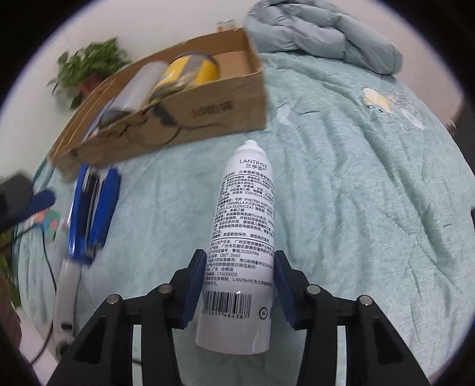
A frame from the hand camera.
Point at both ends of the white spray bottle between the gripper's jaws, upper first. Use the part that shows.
column 251, row 140 and column 230, row 354
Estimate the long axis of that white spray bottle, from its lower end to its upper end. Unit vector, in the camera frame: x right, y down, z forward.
(0.10, -0.81, 0.57)
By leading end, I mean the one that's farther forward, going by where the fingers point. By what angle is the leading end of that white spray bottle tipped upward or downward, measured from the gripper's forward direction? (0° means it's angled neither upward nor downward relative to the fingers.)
44 degrees upward
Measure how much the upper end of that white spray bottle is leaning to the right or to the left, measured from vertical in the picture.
6 degrees to the right
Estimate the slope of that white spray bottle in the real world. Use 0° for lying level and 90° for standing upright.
4 degrees
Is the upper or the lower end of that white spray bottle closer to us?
the lower end
